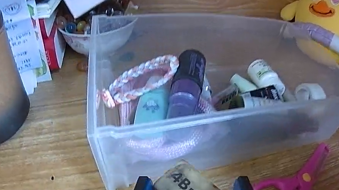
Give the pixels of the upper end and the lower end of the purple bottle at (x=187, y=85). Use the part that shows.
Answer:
(x=194, y=49) and (x=180, y=120)
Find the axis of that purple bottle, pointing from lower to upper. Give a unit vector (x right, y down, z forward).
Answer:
(0.18, -0.75, 0.63)
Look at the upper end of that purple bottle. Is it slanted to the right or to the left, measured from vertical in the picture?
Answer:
To the right
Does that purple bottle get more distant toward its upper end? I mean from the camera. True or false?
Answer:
True
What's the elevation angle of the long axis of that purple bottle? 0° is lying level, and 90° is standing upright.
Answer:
9°
